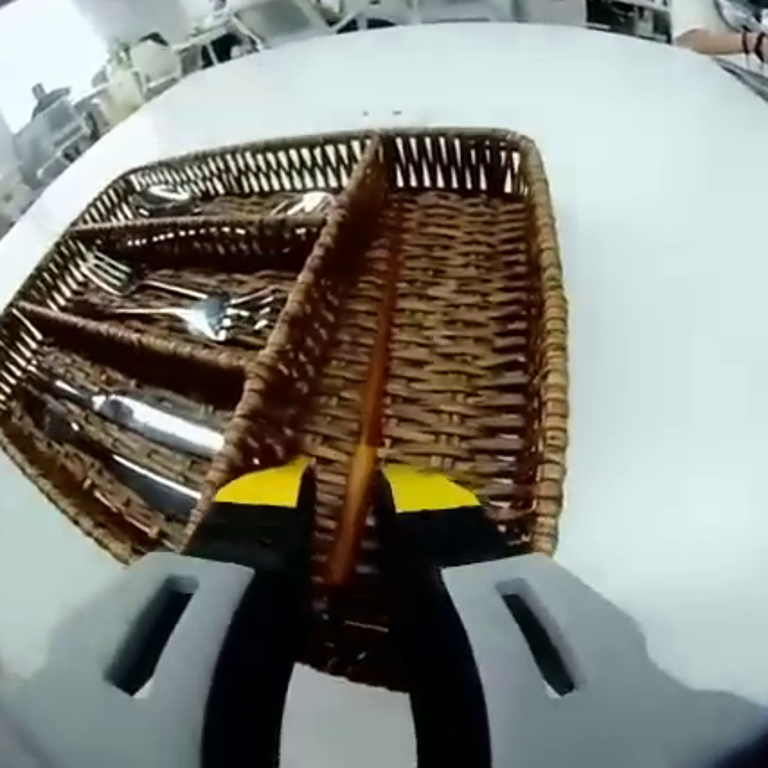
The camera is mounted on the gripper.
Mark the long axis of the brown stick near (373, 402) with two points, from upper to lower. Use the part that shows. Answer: (399, 211) and (339, 588)
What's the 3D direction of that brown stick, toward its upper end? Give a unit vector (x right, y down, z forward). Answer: (0.12, -0.88, 0.45)
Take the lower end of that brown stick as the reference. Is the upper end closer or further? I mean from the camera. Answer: Further
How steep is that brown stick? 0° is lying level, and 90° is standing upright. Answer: 0 degrees
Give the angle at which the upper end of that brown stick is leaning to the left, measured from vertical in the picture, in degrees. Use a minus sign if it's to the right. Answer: -9
